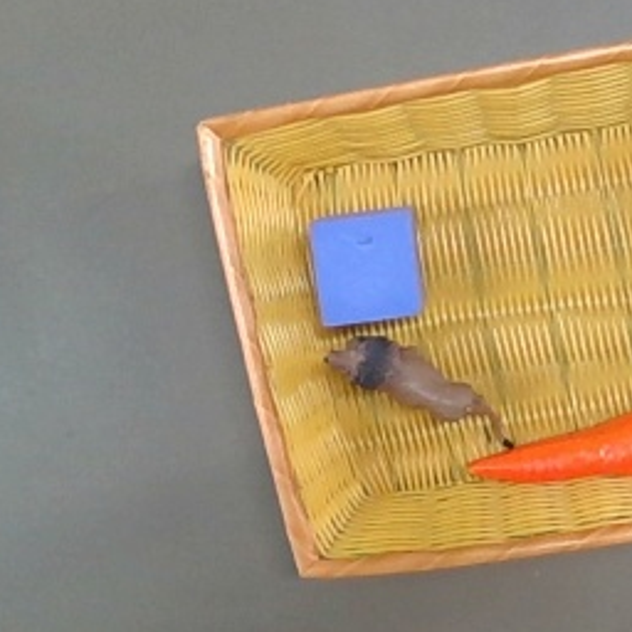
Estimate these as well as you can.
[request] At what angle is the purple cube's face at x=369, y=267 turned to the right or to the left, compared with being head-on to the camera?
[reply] 7° to the left.
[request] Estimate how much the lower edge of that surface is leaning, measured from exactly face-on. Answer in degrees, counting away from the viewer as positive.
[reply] 3
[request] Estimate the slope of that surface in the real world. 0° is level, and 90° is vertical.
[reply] 6°.
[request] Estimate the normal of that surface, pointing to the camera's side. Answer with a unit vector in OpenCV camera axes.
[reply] [-0.18, 0.11, -0.98]
